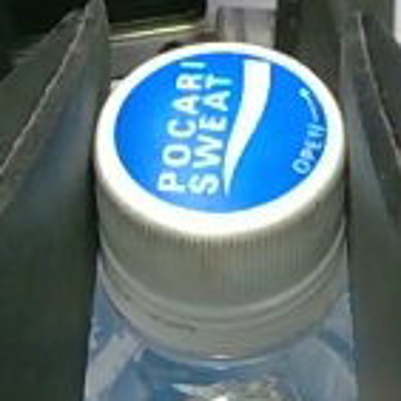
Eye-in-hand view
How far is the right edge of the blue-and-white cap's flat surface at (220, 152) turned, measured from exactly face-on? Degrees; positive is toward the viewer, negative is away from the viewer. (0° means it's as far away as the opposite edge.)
0
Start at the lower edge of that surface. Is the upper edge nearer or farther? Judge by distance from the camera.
Farther.
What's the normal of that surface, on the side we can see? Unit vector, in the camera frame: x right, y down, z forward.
(-0.02, -0.57, -0.82)
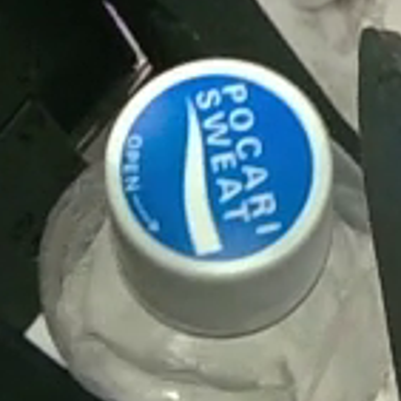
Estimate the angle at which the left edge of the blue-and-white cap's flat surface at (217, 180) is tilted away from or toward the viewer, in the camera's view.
Toward by 2 deg.
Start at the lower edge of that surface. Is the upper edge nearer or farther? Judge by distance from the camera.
Farther.
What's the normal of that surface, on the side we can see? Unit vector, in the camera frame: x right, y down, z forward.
(0.01, -0.20, -0.98)
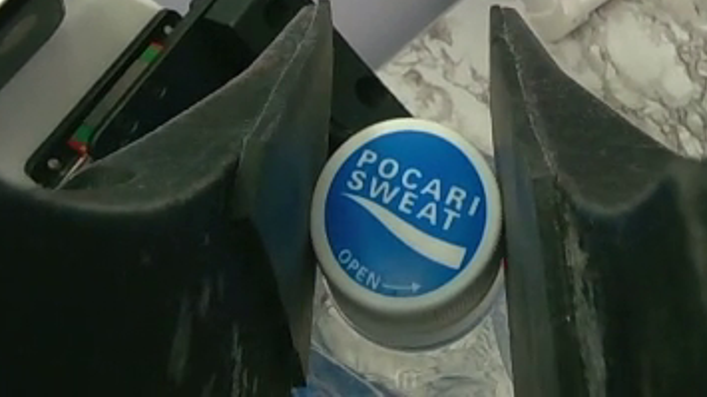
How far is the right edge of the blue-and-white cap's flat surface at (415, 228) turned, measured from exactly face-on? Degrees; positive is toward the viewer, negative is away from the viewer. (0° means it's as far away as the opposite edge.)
5
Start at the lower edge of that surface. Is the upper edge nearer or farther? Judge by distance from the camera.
Farther.
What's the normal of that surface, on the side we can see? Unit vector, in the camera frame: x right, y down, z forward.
(-0.15, -0.28, -0.95)
